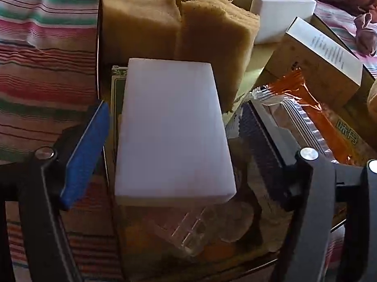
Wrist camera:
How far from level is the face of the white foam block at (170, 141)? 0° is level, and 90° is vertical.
10 degrees

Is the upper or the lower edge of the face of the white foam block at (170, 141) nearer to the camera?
lower

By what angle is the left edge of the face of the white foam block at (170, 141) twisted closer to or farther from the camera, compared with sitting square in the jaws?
4 degrees closer

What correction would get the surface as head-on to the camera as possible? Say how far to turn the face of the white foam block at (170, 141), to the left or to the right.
turn it 5 degrees left

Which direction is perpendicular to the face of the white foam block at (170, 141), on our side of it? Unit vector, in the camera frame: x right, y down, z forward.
[0.12, -0.57, -0.81]

